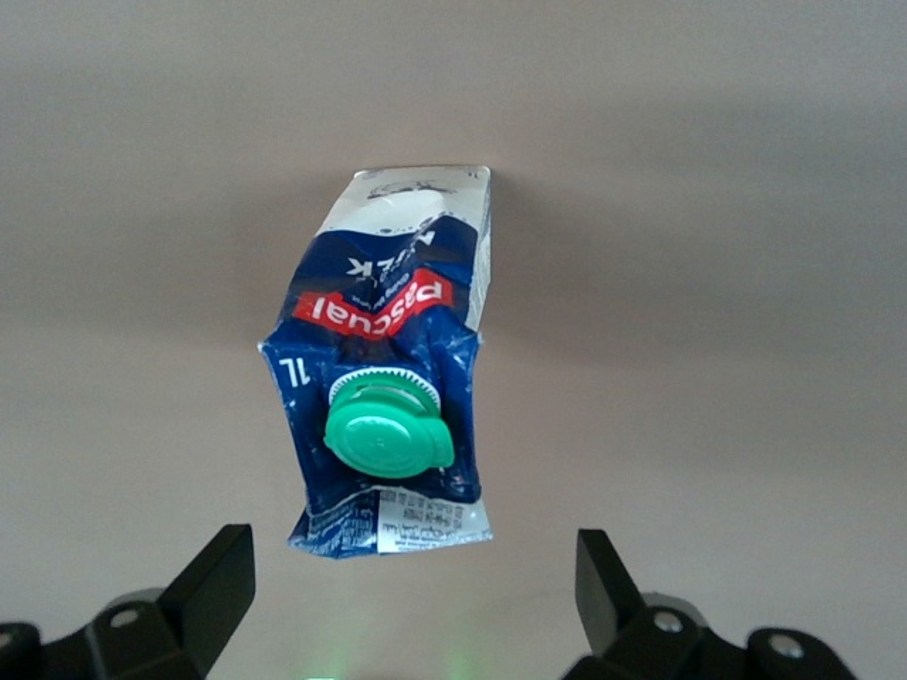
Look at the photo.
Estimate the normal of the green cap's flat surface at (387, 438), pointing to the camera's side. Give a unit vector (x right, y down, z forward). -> x=-0.12, y=0.63, z=-0.77
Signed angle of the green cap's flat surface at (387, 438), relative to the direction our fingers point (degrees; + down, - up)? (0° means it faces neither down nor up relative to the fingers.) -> 33
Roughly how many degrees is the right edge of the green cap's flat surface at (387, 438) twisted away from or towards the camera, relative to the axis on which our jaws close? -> 7 degrees towards.
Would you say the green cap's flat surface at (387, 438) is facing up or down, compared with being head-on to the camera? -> Down.
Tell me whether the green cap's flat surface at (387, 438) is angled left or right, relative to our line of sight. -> Left.
